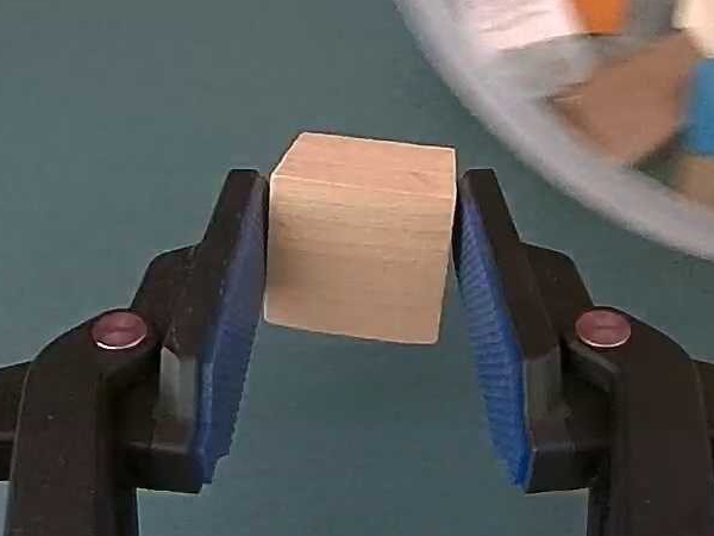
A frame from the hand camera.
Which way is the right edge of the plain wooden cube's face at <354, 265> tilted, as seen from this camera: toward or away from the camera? Toward.
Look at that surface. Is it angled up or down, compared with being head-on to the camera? Down.
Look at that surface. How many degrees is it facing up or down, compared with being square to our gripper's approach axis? Up by 8°.
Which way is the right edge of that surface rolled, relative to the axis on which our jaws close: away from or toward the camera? Toward.
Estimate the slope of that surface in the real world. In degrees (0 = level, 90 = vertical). 51°.
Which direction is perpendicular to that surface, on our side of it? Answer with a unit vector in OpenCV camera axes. x=-0.15, y=0.48, z=-0.87
